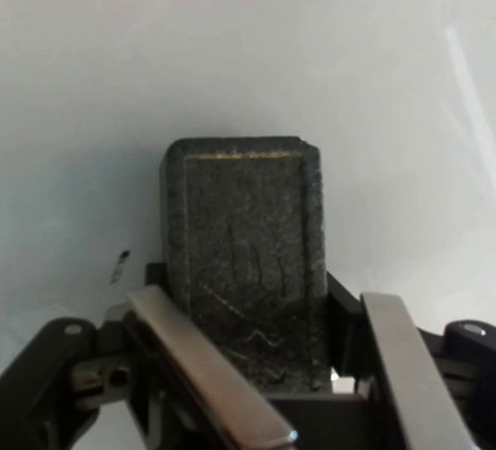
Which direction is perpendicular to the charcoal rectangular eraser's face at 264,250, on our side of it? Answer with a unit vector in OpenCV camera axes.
x=0.25, y=-0.08, z=-0.97
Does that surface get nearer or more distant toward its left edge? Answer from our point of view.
nearer
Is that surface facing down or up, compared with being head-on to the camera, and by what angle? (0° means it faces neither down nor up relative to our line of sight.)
2° up
